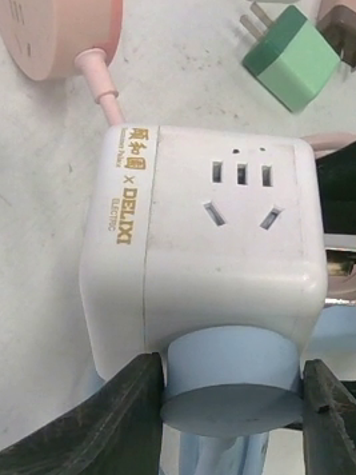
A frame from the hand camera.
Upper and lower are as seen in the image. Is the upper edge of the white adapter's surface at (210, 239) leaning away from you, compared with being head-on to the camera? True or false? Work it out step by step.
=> Normal (right, down, forward): x=0.03, y=-0.59, z=-0.80
Result: true
